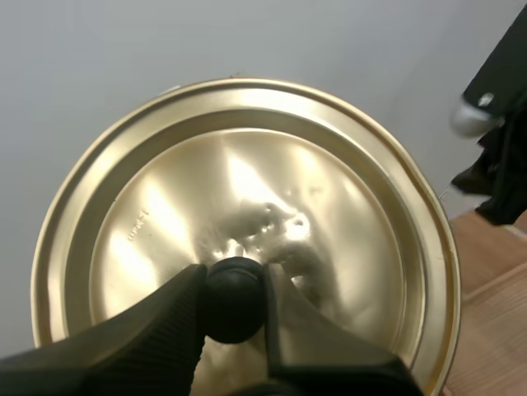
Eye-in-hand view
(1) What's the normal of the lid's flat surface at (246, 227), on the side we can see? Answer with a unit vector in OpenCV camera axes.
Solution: (-0.08, -0.08, -0.99)
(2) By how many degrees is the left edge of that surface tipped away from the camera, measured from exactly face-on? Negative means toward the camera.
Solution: 8
